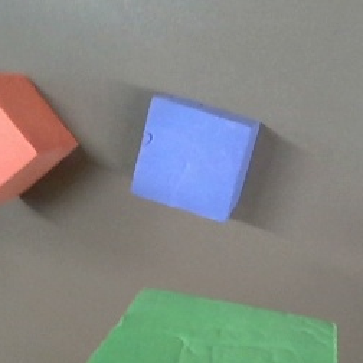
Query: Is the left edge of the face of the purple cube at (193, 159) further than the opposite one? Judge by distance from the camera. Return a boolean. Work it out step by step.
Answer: Normal (right, down, forward): x=-0.24, y=0.14, z=-0.96
Result: True
